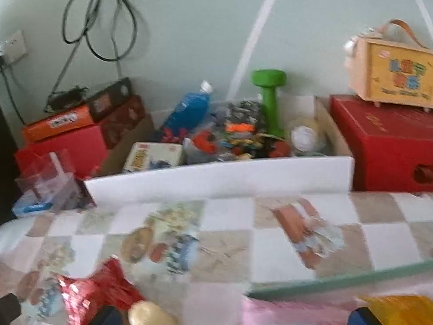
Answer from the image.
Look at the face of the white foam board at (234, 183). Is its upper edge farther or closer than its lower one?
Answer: closer
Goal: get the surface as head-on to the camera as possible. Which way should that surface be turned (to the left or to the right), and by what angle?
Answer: turn it right by 7°
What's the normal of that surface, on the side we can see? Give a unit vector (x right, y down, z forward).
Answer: (-0.17, 0.27, -0.95)
